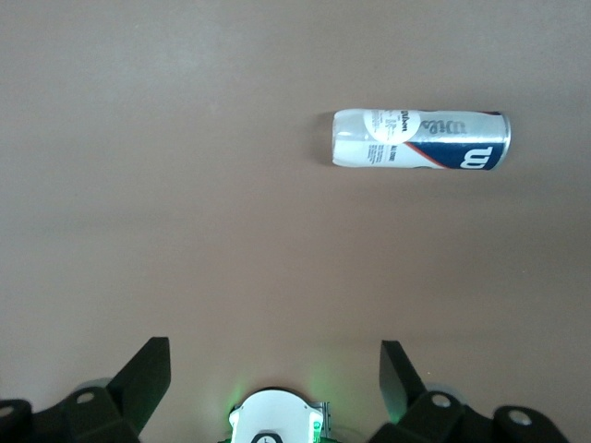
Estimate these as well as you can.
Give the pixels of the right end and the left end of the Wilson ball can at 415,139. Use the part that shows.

509,144 and 331,135

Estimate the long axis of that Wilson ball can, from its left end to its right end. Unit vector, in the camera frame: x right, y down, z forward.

[1.00, 0.05, -0.05]

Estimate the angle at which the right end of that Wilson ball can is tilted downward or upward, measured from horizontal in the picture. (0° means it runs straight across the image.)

down by 3°

